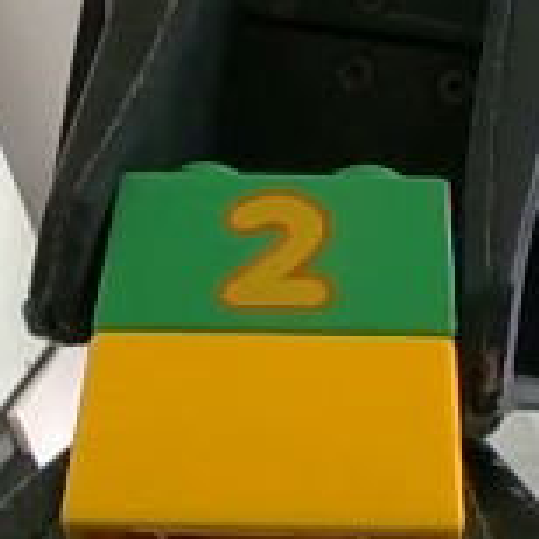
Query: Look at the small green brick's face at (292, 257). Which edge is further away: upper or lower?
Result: The upper edge
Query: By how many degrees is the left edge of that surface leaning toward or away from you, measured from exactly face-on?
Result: 2 degrees away from me
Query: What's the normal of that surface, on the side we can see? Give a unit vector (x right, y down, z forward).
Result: [-0.04, -0.65, -0.76]
